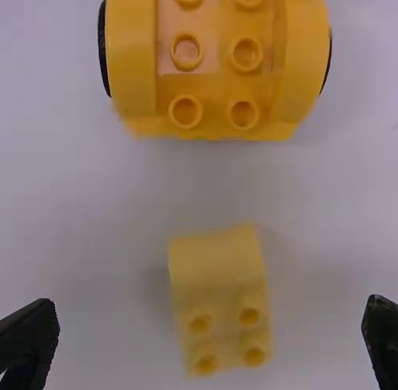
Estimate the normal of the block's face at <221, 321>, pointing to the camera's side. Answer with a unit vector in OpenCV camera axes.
[0.12, 0.26, -0.96]

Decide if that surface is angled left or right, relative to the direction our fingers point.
right

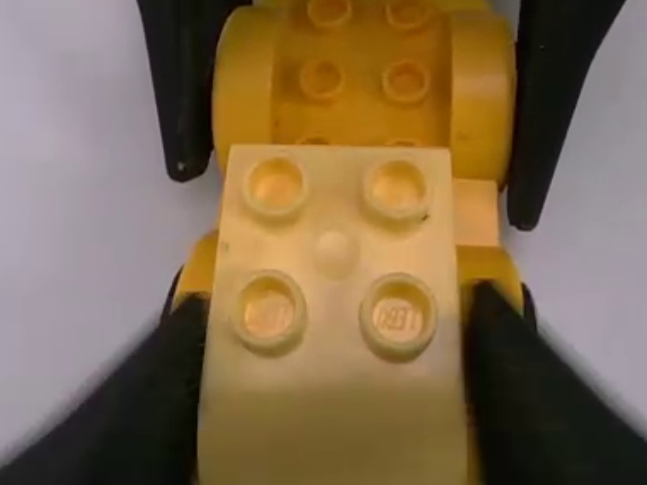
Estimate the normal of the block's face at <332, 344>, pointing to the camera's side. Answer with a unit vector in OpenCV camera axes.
[-0.06, -0.31, -0.95]

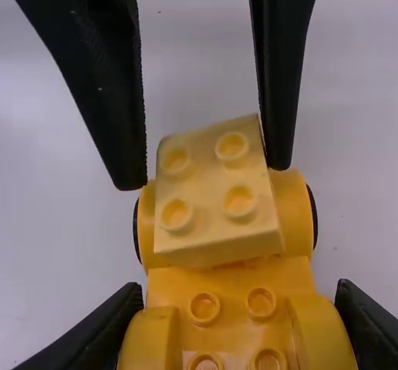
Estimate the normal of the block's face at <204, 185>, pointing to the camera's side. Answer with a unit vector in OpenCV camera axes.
[-0.29, -0.41, -0.87]

